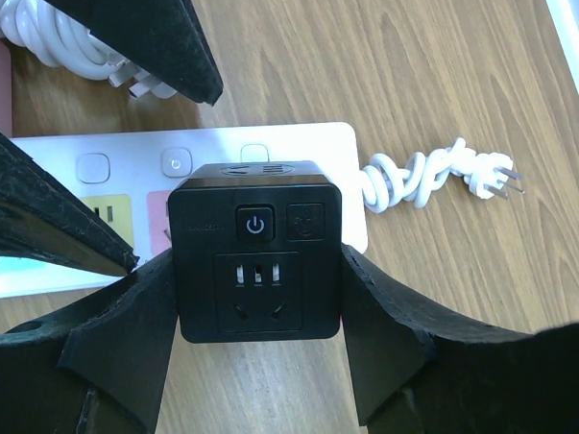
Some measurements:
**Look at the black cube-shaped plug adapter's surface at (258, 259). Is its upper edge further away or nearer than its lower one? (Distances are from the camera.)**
Nearer

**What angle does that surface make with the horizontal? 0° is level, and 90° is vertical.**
21 degrees

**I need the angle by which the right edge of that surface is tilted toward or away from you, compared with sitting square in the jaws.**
Away from me by 2 degrees

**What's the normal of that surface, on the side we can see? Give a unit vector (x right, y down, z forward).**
x=0.06, y=0.26, z=-0.96

